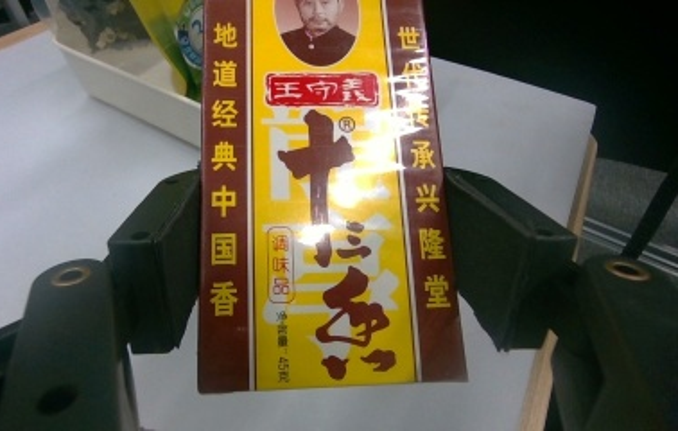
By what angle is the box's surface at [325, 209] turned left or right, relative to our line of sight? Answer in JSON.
{"direction": "right", "degrees": 7}
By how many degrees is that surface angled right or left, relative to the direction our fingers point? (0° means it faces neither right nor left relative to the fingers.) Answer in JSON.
{"direction": "right", "degrees": 4}
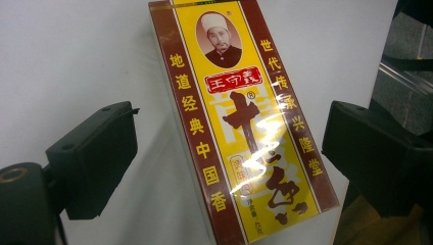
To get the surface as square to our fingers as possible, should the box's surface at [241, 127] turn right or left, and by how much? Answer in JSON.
{"turn": "left", "degrees": 13}
